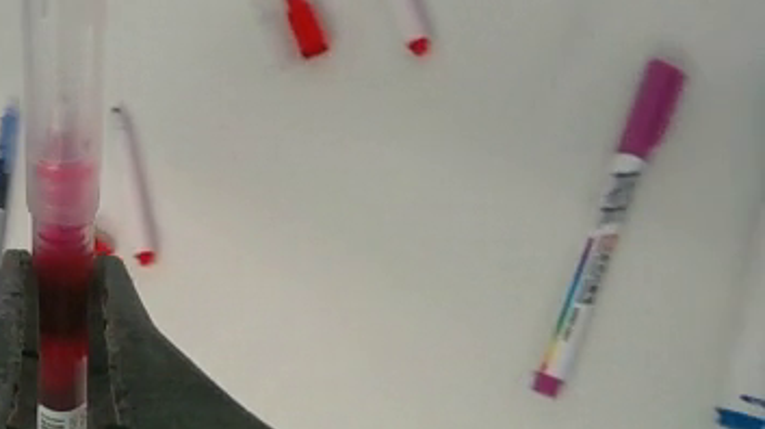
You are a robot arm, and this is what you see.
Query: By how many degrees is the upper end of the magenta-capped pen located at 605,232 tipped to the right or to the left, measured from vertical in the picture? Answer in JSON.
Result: {"direction": "right", "degrees": 20}
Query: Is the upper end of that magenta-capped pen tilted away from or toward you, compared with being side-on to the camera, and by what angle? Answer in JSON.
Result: {"direction": "away", "degrees": 14}
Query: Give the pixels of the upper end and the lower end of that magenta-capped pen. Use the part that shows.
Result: 667,61 and 545,395
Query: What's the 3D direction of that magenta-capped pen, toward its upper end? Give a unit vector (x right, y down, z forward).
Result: [0.35, -0.92, 0.18]
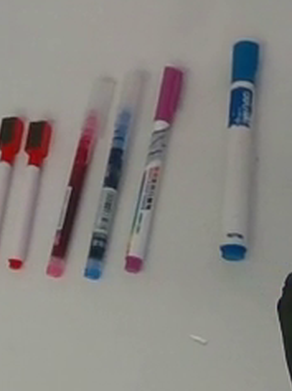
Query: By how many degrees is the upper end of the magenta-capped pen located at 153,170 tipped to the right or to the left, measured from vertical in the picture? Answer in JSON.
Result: {"direction": "right", "degrees": 12}
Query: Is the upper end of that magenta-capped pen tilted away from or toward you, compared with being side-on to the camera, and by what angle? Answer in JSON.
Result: {"direction": "away", "degrees": 25}
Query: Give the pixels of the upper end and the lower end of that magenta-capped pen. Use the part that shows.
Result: 174,66 and 132,272
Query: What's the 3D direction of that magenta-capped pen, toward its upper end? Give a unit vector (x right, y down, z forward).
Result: [0.19, -0.91, 0.37]
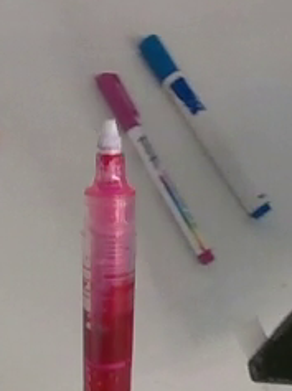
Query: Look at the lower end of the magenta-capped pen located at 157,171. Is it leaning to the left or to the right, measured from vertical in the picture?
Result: right
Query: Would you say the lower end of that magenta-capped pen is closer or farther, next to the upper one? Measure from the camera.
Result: closer
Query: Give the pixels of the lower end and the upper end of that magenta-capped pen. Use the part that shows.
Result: 207,263 and 102,72
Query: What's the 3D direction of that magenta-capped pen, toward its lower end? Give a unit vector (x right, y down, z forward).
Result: [0.48, 0.84, -0.25]
